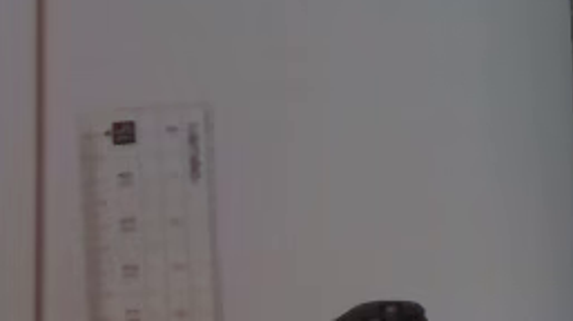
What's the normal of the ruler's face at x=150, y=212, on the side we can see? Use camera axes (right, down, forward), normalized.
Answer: [0.75, 0.03, -0.66]
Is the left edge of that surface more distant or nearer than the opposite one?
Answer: Nearer
